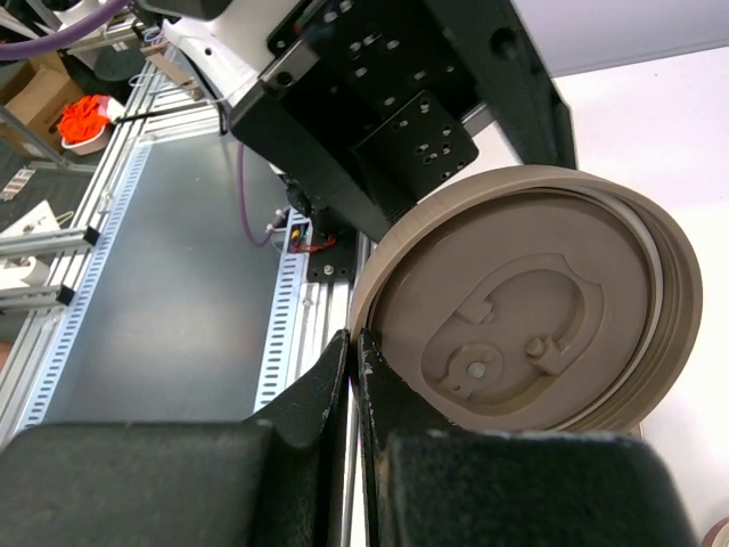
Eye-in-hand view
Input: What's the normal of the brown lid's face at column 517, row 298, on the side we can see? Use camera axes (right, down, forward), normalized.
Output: [0.14, 0.47, -0.87]
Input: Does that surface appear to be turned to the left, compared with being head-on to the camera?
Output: Nope.
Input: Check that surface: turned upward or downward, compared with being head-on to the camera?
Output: Down.
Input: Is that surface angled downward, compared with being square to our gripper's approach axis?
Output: Nope.
